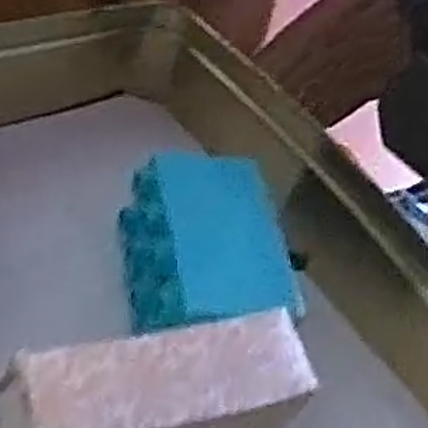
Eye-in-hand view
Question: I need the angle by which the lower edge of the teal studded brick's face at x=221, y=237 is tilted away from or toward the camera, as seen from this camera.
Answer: Toward the camera by 46 degrees

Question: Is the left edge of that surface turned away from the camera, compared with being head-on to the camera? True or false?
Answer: False

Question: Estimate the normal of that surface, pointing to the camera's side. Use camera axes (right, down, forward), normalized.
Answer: (0.34, -0.70, -0.63)

